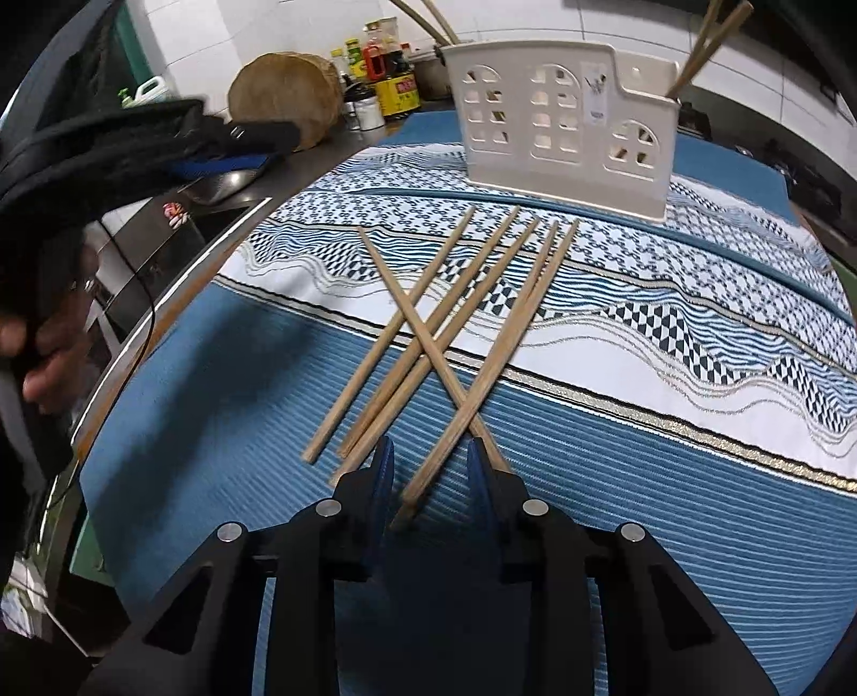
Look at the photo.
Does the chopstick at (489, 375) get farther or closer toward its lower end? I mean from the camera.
closer
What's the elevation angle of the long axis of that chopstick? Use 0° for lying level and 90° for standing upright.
2°
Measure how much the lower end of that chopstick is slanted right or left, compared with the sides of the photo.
left by 32°
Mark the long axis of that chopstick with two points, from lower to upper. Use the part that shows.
(389, 525) and (577, 220)
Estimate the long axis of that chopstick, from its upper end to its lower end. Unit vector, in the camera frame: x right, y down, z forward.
x=-0.54, y=0.71, z=-0.44
